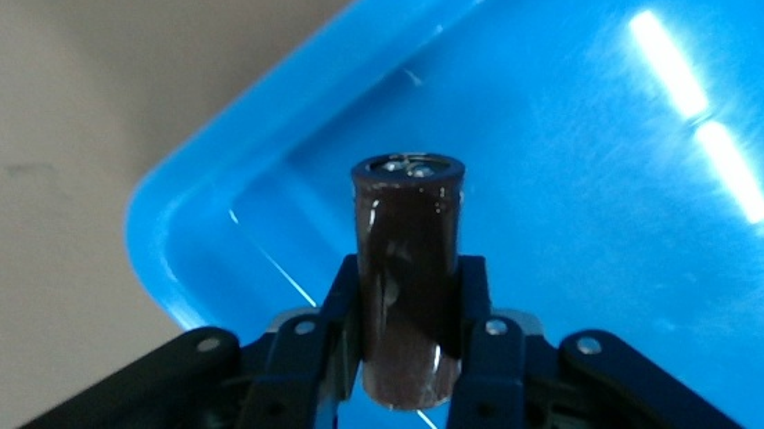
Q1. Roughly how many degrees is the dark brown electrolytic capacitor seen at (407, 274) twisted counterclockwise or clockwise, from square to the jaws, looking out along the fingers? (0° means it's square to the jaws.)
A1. 1° CW

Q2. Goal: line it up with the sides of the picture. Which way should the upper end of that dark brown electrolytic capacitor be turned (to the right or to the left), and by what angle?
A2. 0°

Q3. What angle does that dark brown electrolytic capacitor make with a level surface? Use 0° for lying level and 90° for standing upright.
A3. 11°

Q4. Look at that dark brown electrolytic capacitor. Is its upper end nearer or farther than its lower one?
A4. nearer

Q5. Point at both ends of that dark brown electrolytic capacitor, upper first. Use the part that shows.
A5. (407, 154) and (408, 409)

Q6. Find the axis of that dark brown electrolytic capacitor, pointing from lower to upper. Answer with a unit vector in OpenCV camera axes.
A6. x=-0.02, y=-0.95, z=-0.30

